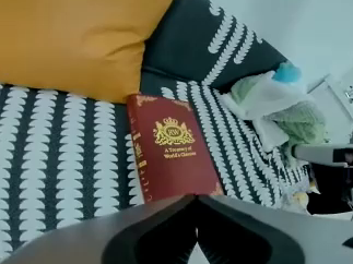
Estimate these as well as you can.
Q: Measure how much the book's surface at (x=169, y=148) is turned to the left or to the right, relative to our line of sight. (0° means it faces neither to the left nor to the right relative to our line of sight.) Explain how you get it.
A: Normal (right, down, forward): (0.48, -0.44, -0.76)
Result: 28° right
